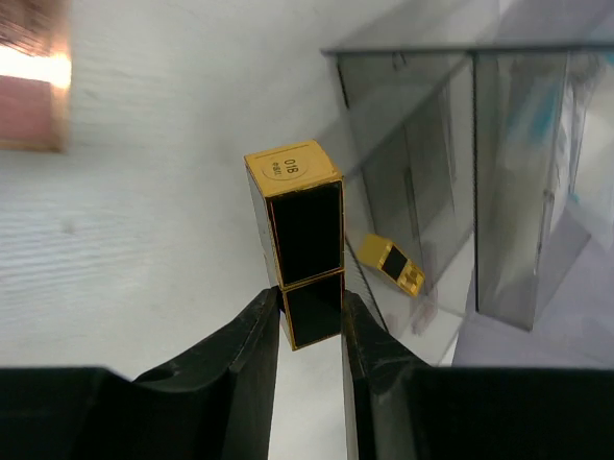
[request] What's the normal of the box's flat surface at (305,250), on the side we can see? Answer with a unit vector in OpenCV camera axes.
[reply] [0.37, 0.58, -0.72]
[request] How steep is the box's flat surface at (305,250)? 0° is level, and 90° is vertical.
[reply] 29°
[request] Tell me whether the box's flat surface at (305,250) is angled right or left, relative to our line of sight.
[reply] right
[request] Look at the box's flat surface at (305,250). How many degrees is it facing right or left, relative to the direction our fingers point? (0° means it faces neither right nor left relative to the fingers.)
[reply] right by 24°
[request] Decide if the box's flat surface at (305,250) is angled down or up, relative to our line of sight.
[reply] down
